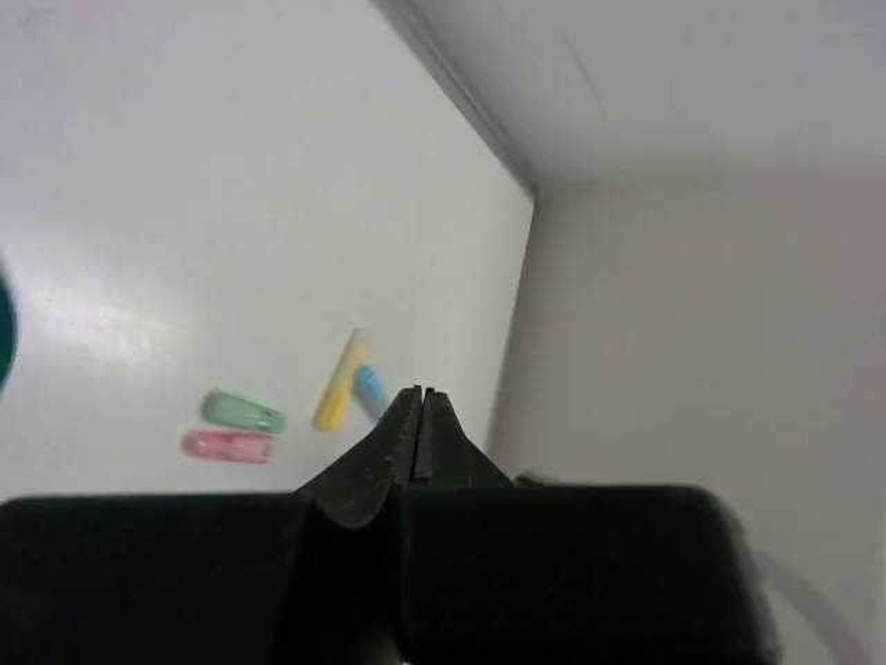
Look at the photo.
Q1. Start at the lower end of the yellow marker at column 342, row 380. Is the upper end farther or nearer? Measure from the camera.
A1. farther

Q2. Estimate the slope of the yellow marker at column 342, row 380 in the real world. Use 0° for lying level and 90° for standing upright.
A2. 1 degree

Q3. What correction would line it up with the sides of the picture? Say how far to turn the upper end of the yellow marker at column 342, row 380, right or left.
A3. turn it left by 22 degrees

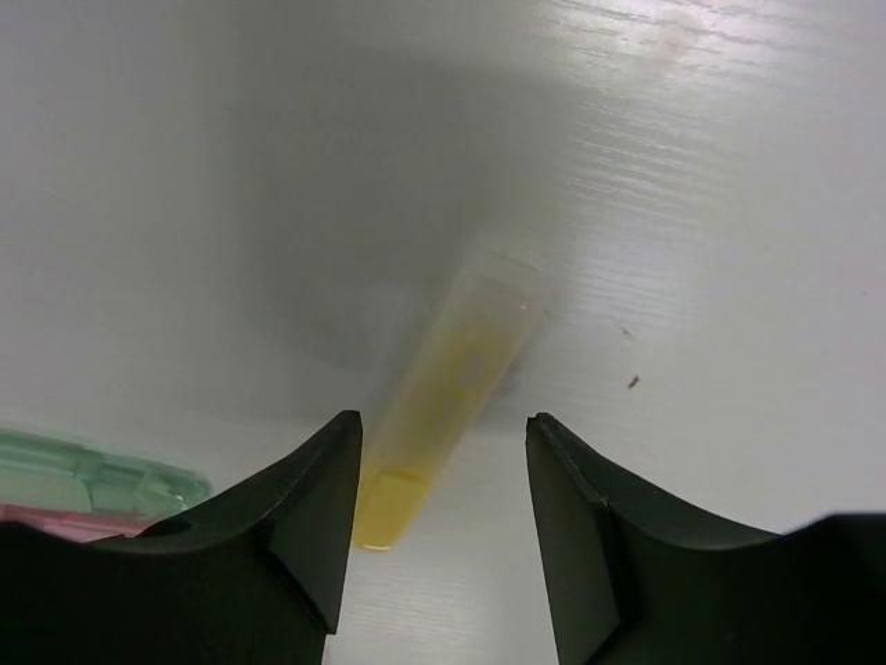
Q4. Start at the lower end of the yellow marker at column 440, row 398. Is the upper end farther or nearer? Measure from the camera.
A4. nearer

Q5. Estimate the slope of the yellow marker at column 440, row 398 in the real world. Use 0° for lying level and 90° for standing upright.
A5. 9 degrees

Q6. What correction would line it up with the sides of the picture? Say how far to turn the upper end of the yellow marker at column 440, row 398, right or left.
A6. turn it left by 29 degrees

